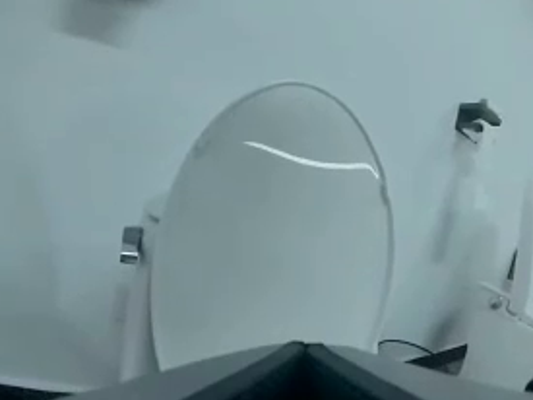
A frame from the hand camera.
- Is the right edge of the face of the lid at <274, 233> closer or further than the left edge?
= further
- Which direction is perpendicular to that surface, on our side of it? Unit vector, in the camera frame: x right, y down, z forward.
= (0.41, -0.02, -0.91)
